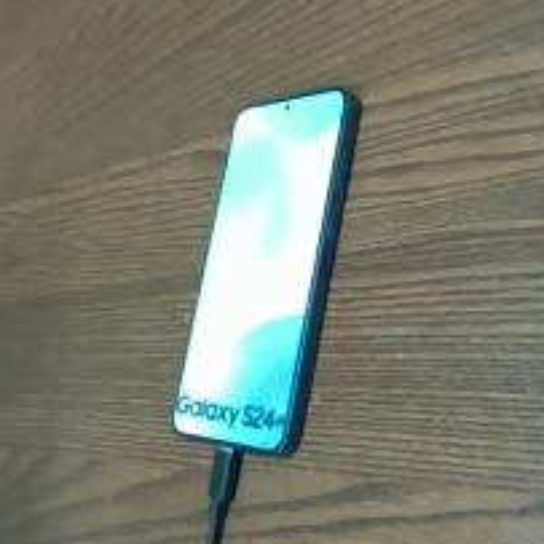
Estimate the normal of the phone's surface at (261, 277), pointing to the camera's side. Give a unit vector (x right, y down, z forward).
x=-0.71, y=-0.26, z=-0.65

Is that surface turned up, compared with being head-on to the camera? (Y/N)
Y

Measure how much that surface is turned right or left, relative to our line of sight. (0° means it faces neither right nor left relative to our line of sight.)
48° left

